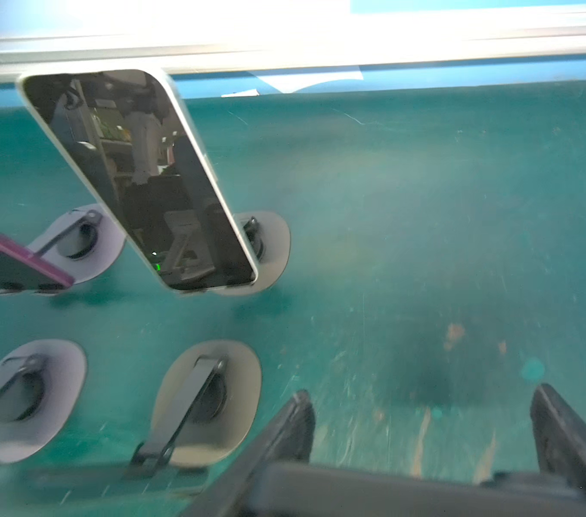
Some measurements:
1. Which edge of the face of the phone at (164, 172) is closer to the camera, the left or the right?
Right.
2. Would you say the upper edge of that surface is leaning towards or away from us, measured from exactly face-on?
Towards.
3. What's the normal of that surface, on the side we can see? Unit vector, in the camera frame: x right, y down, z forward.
x=-0.24, y=0.65, z=-0.72
